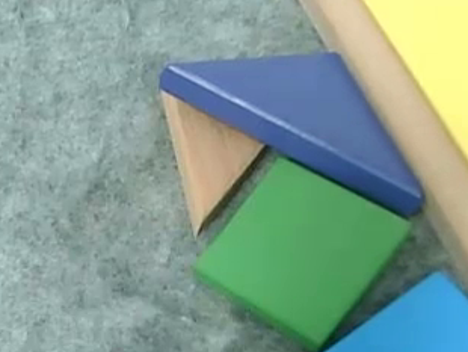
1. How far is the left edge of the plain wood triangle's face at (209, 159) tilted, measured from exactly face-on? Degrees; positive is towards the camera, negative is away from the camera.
1
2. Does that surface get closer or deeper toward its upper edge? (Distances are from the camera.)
deeper
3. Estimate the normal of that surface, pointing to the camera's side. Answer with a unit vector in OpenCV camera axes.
[0.05, -0.47, -0.88]
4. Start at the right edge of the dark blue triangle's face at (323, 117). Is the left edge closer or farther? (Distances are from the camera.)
closer
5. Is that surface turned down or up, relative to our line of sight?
up
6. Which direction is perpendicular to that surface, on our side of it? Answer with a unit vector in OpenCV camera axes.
[0.22, -0.55, -0.81]
